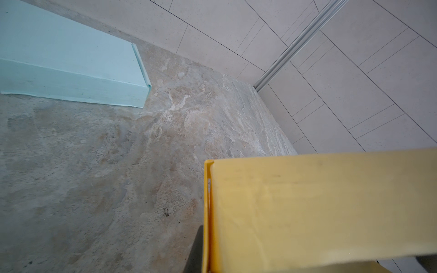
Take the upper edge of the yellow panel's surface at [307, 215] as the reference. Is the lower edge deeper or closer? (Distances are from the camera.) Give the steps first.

Normal (right, down, forward): [0.05, -0.62, -0.78]
Result: closer

